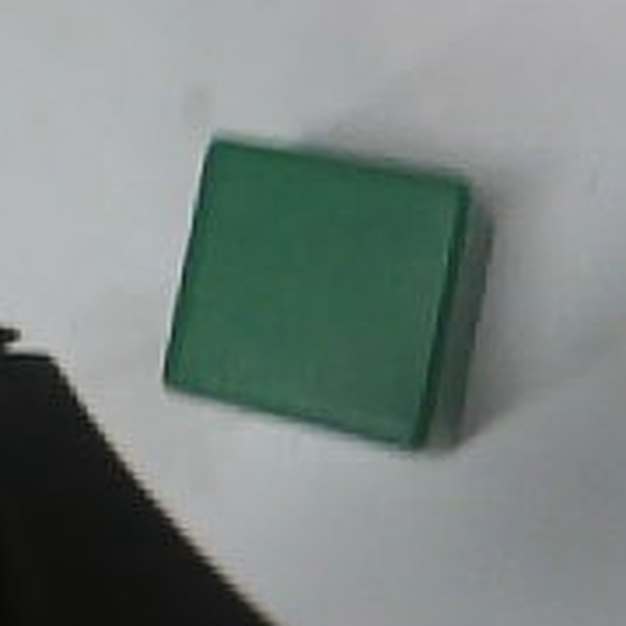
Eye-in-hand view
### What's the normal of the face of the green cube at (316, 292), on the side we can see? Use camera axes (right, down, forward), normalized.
x=-0.19, y=-0.03, z=-0.98

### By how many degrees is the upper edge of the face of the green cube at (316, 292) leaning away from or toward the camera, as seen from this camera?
away by 2 degrees

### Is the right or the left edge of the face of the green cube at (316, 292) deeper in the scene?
left

